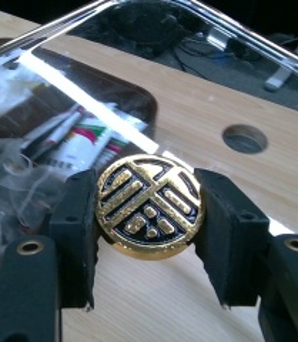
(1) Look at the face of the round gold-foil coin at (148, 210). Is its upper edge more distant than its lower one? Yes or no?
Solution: yes
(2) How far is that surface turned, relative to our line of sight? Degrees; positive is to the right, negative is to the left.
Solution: 0
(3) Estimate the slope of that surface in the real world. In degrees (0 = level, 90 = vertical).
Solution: 14 deg
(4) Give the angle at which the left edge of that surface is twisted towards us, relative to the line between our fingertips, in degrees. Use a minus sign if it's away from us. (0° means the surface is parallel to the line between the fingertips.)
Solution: -6
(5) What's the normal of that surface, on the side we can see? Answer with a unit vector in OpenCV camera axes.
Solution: [0.00, -0.48, -0.88]
